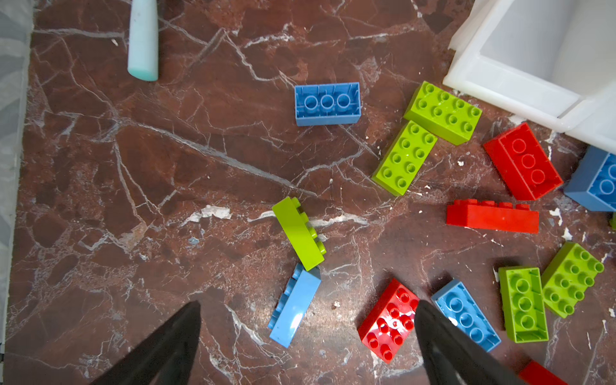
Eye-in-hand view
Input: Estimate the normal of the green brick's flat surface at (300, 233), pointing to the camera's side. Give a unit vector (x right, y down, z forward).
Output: [-0.01, -0.05, -1.00]
